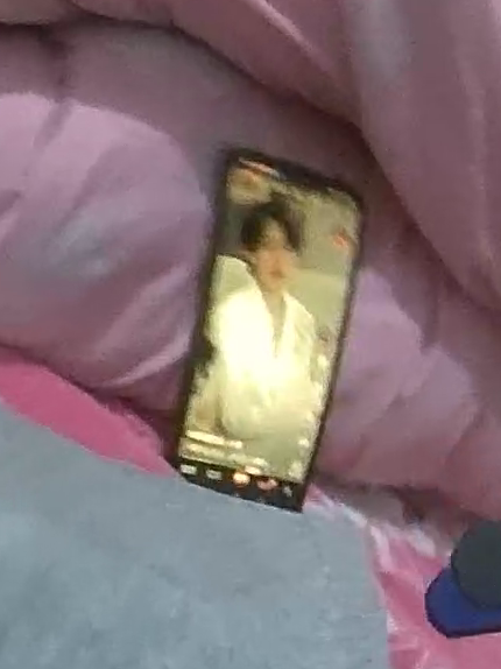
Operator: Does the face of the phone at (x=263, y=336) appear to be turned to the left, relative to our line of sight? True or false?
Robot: false
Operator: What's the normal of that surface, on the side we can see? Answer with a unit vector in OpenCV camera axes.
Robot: (0.43, 0.08, -0.90)
